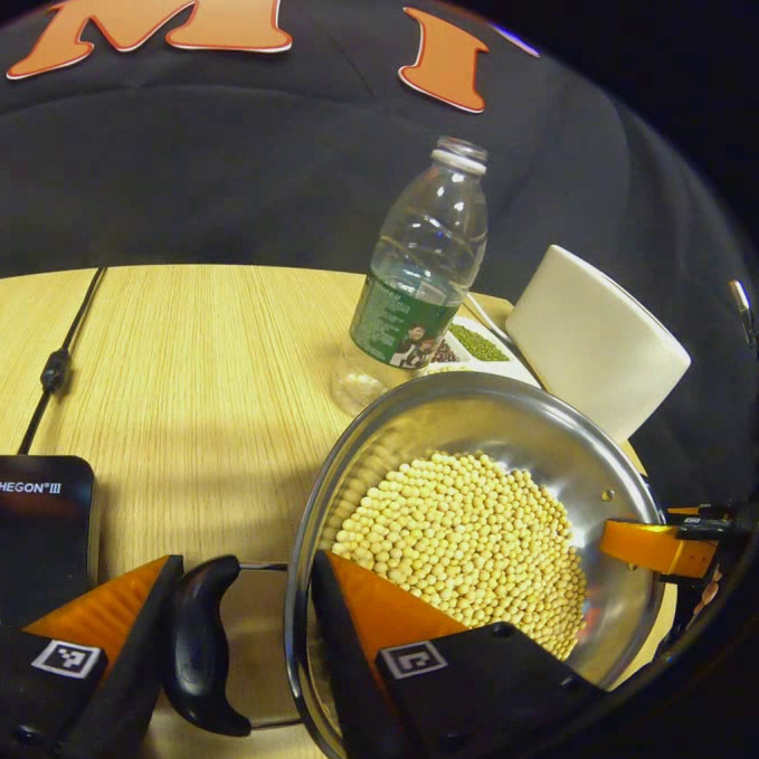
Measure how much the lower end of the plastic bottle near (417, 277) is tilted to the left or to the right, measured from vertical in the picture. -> left by 23 deg
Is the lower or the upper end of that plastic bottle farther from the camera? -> lower
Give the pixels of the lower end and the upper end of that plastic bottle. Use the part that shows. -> (349, 414) and (464, 141)
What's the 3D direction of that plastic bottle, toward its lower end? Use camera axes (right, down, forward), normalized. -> (-0.39, 0.78, 0.49)
